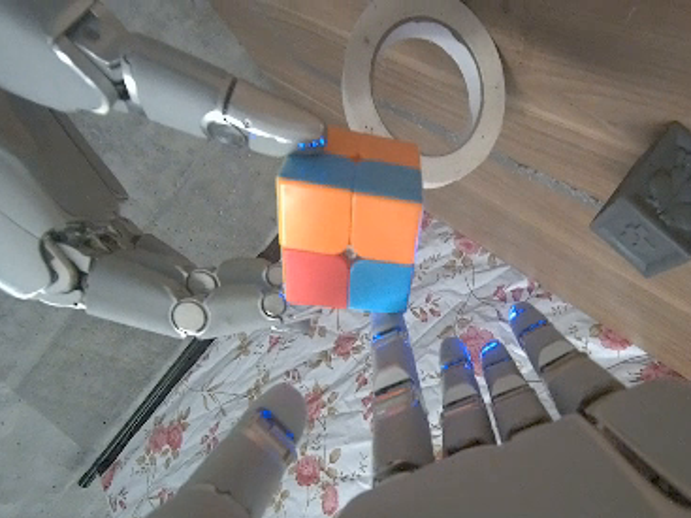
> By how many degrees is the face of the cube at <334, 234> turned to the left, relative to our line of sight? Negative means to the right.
10
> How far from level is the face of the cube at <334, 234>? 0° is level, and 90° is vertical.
60°
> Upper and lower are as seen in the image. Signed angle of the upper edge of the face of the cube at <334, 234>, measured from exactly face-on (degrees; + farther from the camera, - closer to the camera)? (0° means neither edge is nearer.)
-26
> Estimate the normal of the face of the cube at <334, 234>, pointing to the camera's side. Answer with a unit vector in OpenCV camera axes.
(-0.14, 0.48, -0.87)
